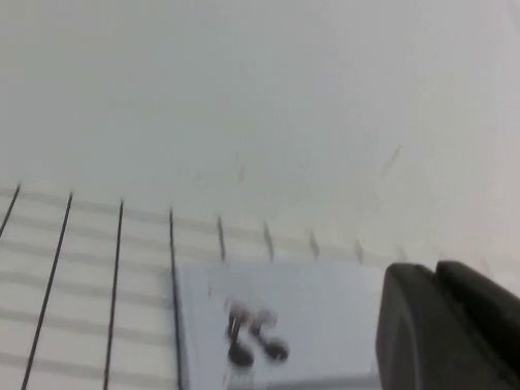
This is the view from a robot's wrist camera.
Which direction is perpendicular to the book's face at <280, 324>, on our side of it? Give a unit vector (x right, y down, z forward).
x=0.05, y=-0.86, z=-0.50

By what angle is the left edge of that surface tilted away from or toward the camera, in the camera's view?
6° toward the camera

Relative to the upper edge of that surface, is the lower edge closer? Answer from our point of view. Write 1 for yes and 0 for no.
1

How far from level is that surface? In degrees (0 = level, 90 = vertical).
14°

